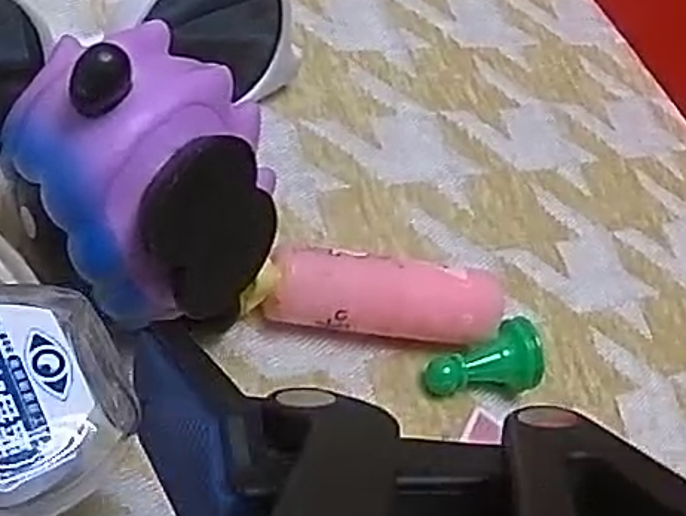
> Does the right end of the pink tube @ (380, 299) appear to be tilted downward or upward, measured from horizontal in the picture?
Down.
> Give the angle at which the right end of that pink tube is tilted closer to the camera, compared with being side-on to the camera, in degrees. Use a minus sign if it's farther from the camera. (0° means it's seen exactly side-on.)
-26
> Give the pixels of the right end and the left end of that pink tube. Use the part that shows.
(506, 319) and (254, 279)
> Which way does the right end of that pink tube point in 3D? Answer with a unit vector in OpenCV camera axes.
(0.90, 0.16, 0.40)
